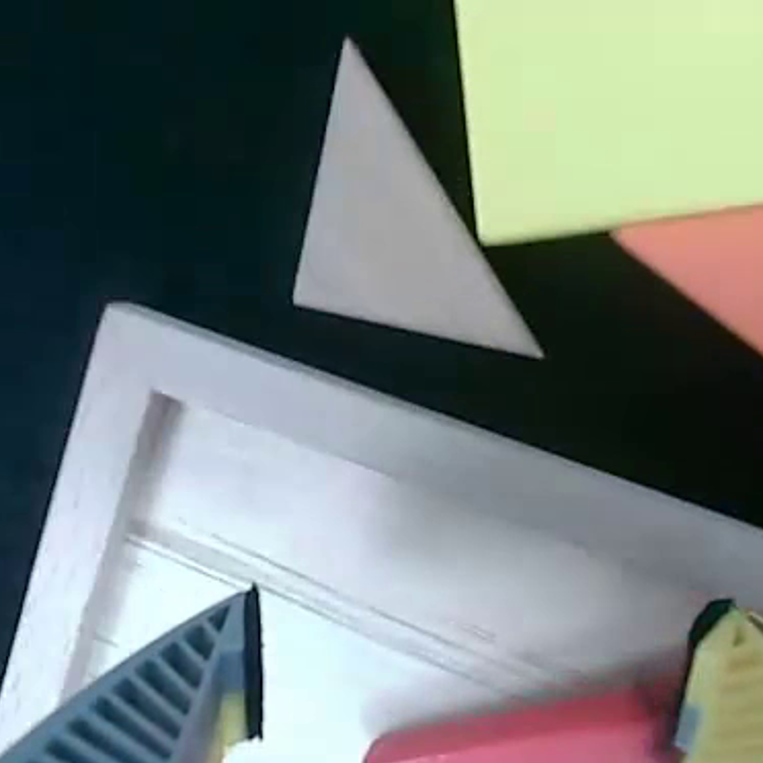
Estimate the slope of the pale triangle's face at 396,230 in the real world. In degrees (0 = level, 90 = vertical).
1 degree.
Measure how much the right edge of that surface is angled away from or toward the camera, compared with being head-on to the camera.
8 degrees toward the camera.
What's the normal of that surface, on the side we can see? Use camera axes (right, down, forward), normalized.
[-0.15, 0.11, -0.98]
